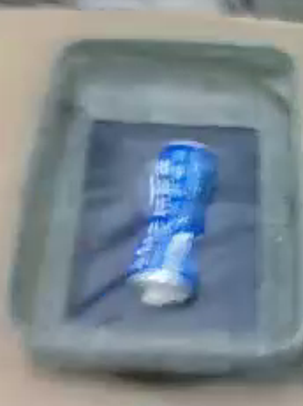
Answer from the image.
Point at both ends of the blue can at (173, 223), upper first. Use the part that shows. (188, 140) and (160, 306)
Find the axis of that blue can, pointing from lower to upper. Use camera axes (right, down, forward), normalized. x=0.17, y=-0.83, z=0.54
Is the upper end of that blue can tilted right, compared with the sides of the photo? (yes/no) yes
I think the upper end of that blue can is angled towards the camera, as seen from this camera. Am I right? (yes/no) no
